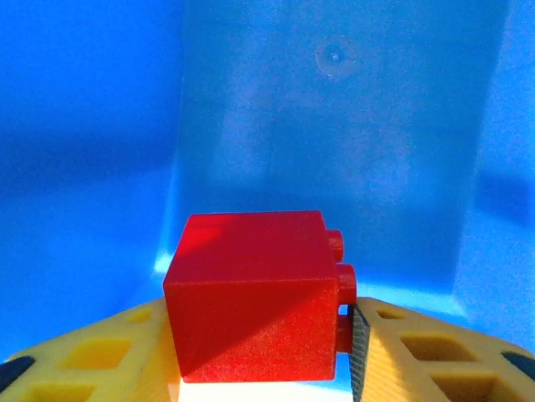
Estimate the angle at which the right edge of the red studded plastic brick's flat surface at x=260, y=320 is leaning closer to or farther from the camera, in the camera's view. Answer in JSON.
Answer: {"direction": "farther", "degrees": 2}
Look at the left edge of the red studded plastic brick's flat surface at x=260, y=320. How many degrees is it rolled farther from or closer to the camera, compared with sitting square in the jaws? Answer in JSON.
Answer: {"direction": "closer", "degrees": 2}
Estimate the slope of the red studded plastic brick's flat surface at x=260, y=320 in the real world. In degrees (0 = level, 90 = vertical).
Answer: 17°
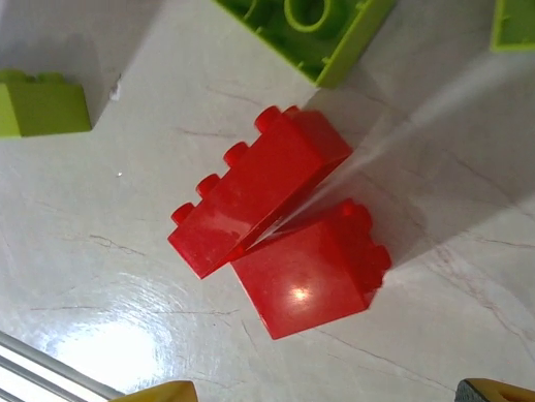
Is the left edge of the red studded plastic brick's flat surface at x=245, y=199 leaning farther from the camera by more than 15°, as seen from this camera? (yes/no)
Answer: yes
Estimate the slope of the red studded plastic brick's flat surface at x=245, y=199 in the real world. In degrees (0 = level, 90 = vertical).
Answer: 1°
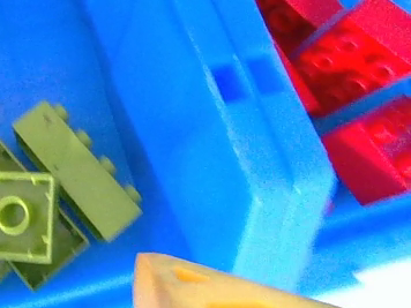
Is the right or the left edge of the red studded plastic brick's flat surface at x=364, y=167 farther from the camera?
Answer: left
